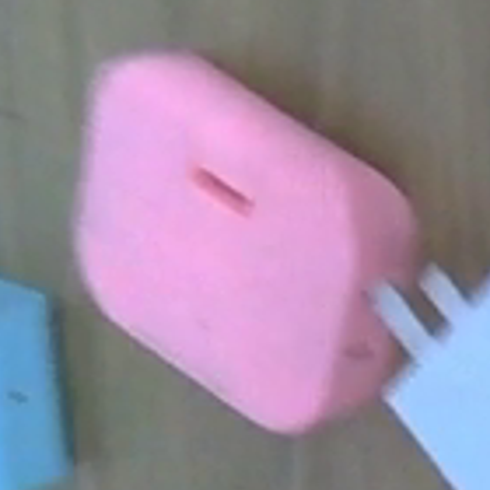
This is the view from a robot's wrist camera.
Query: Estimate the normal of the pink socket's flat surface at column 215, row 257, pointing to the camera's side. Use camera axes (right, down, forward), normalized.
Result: [-0.72, 0.19, -0.67]
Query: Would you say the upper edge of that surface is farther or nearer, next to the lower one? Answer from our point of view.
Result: Nearer.
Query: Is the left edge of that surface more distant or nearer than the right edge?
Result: More distant.
